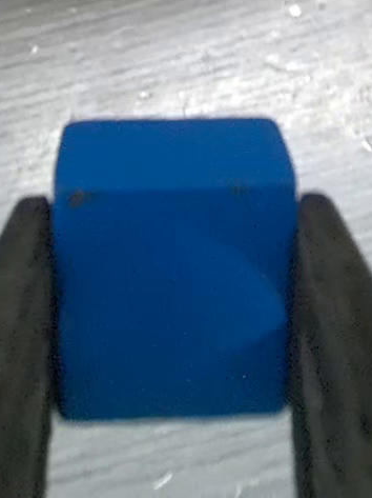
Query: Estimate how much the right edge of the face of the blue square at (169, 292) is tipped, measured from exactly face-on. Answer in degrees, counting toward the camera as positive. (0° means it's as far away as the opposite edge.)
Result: -2
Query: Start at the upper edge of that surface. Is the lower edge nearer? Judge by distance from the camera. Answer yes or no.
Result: no
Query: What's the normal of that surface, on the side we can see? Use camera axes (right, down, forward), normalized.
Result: (0.05, 0.47, -0.88)
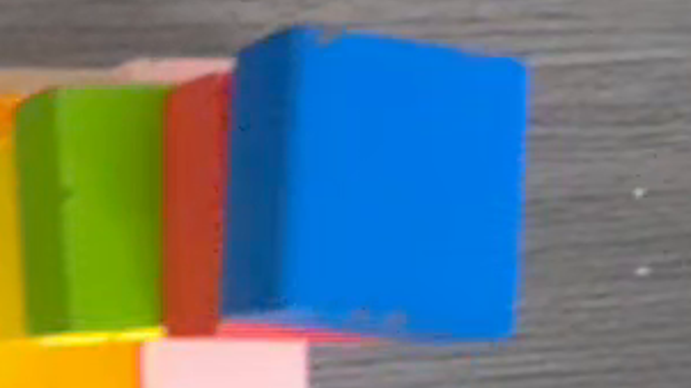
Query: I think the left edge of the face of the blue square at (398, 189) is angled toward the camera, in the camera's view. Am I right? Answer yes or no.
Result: yes
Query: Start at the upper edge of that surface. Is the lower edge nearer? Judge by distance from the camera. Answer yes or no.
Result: yes
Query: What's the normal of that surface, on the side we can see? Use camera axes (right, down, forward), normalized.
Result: (0.56, -0.14, -0.82)
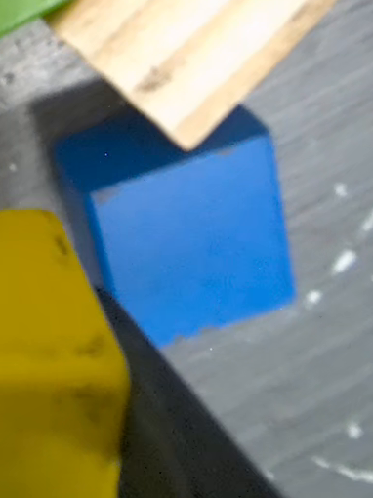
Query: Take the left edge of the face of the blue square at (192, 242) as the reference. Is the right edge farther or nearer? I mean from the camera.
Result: farther
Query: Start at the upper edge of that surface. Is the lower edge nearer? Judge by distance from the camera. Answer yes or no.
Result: no
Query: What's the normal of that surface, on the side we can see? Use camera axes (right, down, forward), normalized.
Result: (0.42, 0.57, -0.71)
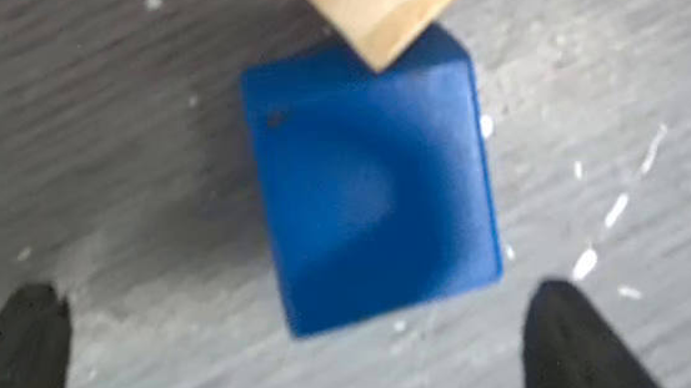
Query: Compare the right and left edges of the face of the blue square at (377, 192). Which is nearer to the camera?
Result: the left edge
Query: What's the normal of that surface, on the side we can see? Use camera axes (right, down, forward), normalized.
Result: (0.19, 0.44, -0.88)
